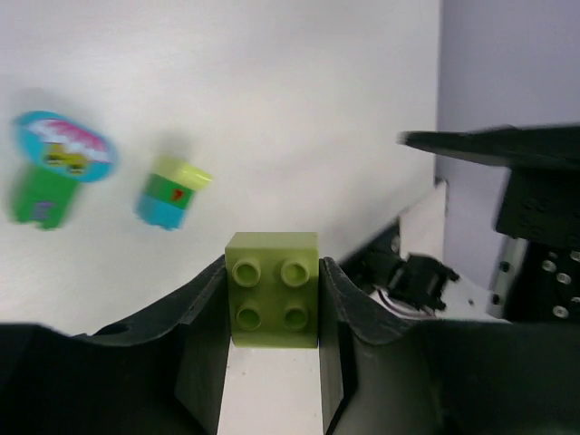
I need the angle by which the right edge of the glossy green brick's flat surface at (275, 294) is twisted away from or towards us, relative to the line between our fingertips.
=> 0 degrees.
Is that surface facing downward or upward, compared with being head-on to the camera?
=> Down.
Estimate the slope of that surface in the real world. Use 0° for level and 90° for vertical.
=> 44 degrees.
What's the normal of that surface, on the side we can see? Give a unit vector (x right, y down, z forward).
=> (0.01, 0.09, -1.00)
